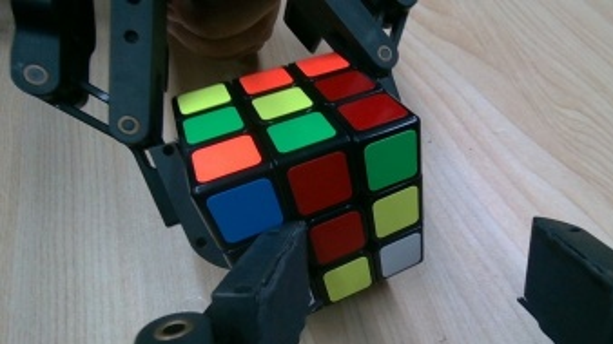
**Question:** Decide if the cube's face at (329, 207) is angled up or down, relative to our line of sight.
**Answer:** down

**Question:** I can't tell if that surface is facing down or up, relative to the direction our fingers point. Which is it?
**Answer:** down

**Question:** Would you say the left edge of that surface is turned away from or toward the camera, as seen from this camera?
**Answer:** toward

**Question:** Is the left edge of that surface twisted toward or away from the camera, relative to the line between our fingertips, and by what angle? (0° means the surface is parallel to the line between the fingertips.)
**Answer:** toward by 24 degrees

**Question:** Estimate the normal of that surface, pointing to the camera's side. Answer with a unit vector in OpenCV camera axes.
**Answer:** [0.26, 0.44, -0.86]

